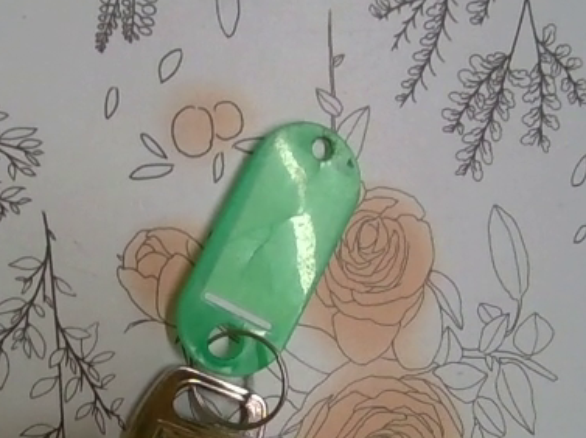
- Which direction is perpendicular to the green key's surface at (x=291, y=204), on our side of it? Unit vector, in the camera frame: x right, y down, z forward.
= (0.35, -0.03, -0.93)
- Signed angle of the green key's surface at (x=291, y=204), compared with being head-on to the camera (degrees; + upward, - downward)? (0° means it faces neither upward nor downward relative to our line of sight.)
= 3
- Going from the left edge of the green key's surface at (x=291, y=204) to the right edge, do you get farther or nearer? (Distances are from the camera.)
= Farther
